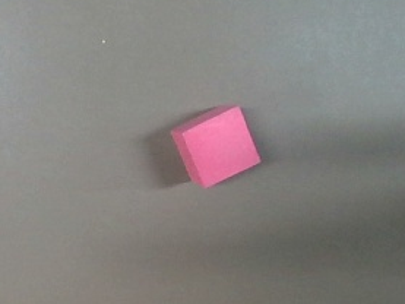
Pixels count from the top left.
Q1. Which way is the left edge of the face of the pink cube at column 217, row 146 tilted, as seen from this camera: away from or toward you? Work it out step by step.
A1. Normal (right, down, forward): (0.20, 0.08, -0.98)
Result: Toward

